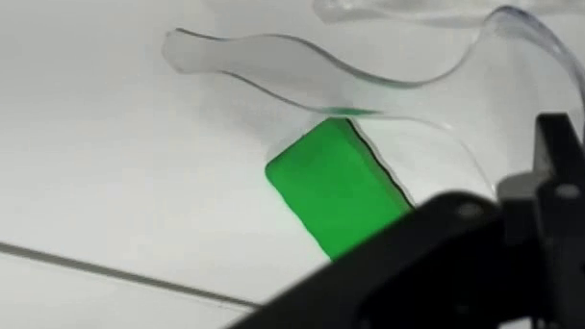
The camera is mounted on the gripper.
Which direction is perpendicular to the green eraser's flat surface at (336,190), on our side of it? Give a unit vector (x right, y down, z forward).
(-0.35, 0.28, -0.90)

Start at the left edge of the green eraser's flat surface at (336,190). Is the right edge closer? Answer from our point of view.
Yes.

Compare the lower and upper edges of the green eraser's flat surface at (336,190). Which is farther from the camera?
The lower edge.

